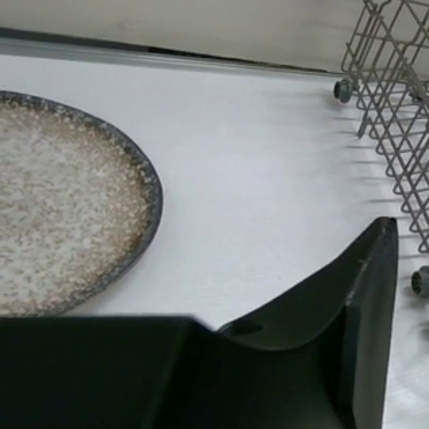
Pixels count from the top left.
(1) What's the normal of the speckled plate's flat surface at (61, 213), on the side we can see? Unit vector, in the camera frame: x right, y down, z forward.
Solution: [0.12, -0.66, -0.75]
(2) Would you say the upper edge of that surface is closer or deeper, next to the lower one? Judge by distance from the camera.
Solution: Deeper
